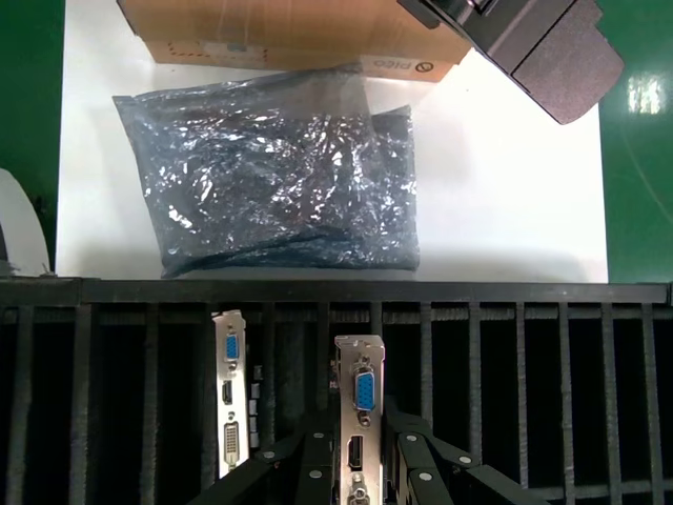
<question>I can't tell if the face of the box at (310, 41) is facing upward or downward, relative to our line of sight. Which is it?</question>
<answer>down</answer>
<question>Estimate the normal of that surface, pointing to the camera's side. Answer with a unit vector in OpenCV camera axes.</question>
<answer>(0.01, 1.00, -0.04)</answer>
